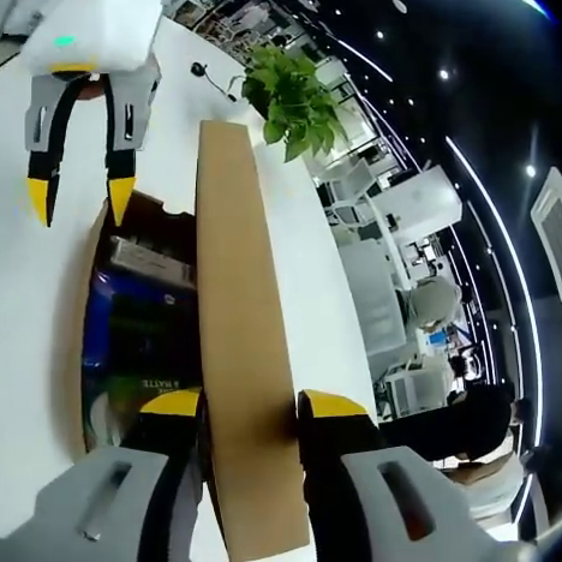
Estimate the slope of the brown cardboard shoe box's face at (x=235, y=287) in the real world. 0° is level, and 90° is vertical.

39°

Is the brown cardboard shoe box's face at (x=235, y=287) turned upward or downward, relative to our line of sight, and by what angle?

upward by 22°

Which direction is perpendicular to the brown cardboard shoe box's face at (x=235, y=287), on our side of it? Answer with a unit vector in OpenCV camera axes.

[0.23, -0.40, -0.89]

